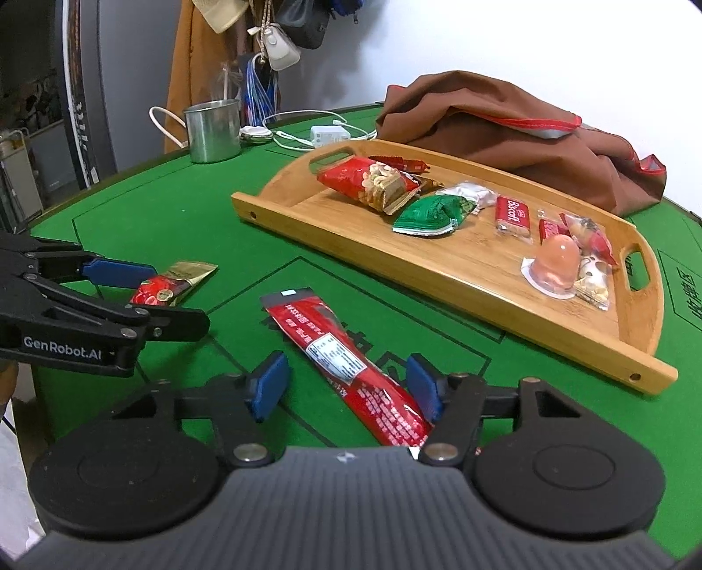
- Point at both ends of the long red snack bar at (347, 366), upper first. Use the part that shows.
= (279, 282) and (418, 447)
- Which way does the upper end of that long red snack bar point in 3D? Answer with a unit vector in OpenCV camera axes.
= x=-0.58, y=-0.56, z=0.59
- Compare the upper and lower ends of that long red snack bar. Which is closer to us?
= The lower end
